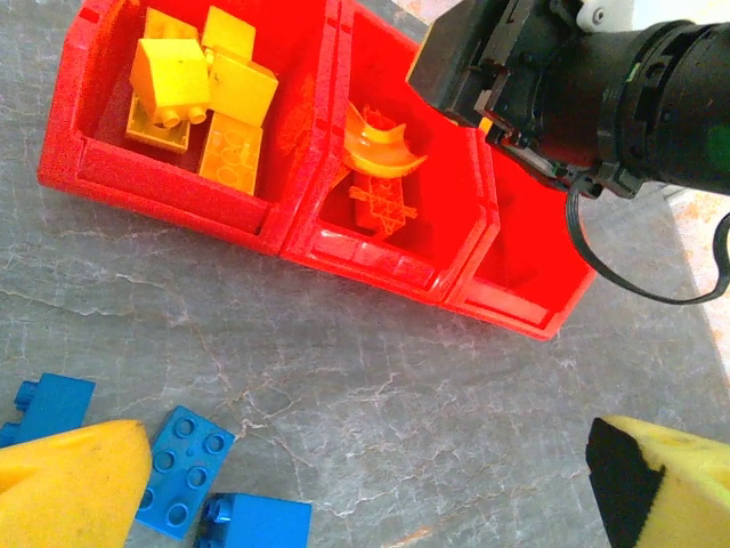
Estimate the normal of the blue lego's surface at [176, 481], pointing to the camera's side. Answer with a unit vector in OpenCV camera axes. x=0.58, y=-0.37, z=-0.72
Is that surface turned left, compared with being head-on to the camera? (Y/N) N
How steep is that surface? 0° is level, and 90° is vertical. 3 deg
